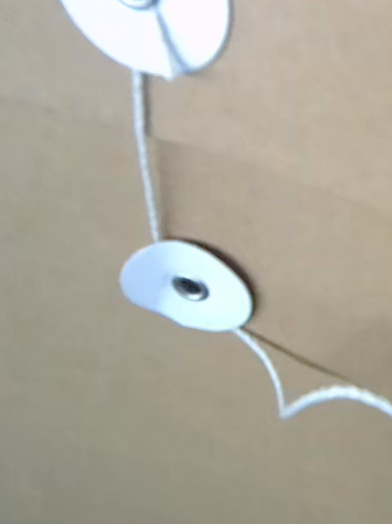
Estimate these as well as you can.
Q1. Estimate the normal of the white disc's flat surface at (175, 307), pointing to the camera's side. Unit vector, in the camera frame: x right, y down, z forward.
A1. x=-0.55, y=0.66, z=-0.50

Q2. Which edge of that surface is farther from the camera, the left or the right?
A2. the left edge

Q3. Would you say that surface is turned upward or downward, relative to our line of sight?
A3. downward

